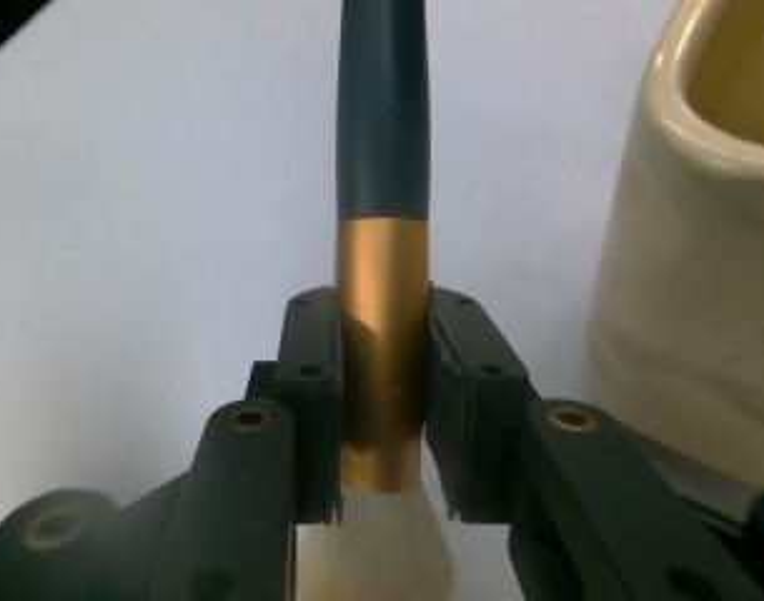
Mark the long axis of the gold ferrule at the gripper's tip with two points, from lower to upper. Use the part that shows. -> (385, 490) and (381, 219)
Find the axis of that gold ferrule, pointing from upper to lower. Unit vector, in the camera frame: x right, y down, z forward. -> x=0.01, y=1.00, z=-0.02
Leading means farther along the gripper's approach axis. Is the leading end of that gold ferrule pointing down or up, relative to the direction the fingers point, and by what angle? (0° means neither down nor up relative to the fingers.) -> up by 71 degrees
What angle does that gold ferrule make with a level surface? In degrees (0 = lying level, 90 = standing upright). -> 28 degrees
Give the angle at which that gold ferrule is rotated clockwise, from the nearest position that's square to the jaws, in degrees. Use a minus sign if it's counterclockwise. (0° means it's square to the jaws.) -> -1
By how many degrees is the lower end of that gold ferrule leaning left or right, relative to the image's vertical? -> right by 1 degree
